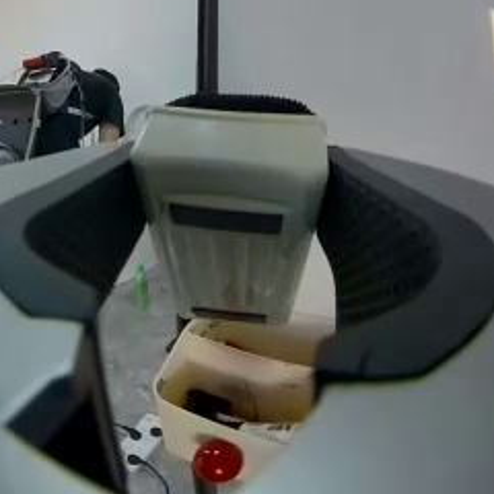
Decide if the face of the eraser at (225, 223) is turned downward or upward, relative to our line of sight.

down

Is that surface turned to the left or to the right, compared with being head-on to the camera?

left

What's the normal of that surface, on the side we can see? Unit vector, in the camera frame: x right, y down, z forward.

x=-0.09, y=0.86, z=-0.50

